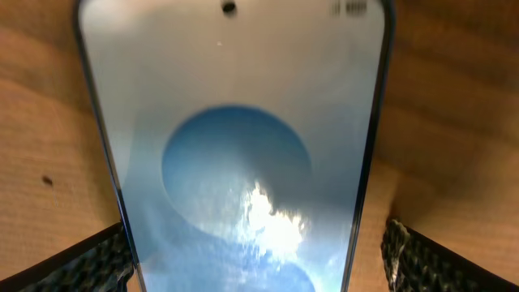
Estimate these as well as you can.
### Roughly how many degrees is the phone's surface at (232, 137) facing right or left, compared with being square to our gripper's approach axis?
2 degrees right

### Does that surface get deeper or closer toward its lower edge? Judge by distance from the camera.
deeper

